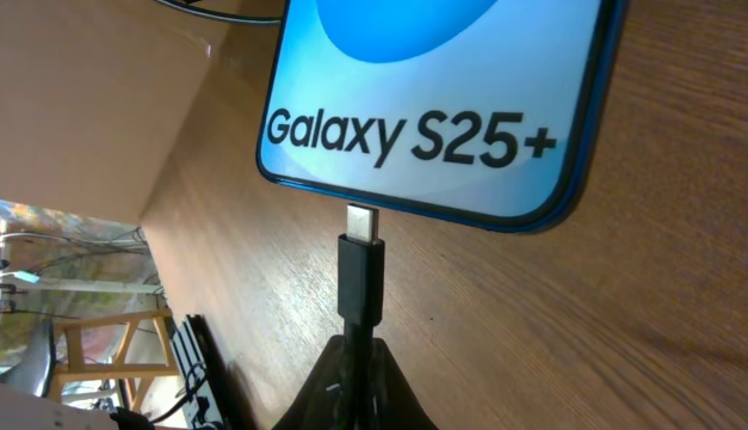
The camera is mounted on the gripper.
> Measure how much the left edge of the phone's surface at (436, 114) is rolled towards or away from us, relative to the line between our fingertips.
35 degrees away.
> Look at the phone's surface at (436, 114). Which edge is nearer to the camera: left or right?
Right.
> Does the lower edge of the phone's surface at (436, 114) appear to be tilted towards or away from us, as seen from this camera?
Towards.
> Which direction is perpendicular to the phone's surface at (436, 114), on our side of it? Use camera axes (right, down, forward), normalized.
x=-0.56, y=-0.10, z=-0.82
